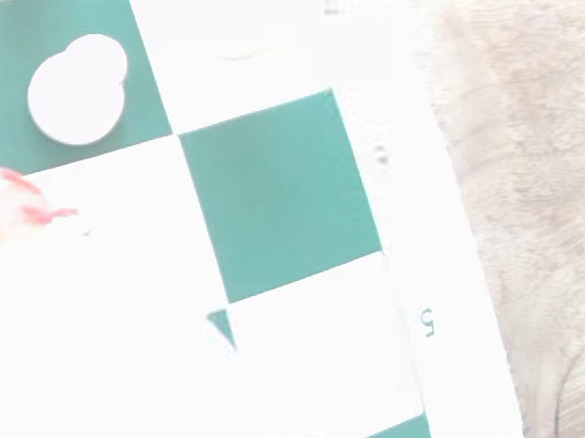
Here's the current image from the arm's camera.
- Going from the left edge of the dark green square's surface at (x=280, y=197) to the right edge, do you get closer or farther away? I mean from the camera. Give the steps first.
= Normal (right, down, forward): [0.30, -0.18, -0.94]
Result: Farther away
